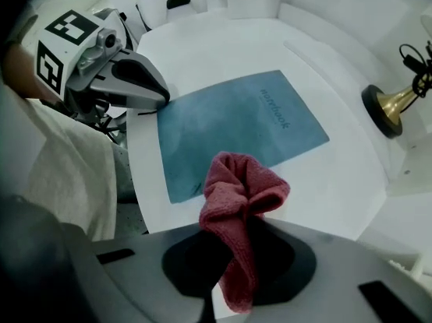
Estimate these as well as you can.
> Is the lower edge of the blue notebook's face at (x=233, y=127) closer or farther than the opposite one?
closer
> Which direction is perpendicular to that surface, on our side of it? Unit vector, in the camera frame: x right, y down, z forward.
[-0.20, -0.24, -0.95]
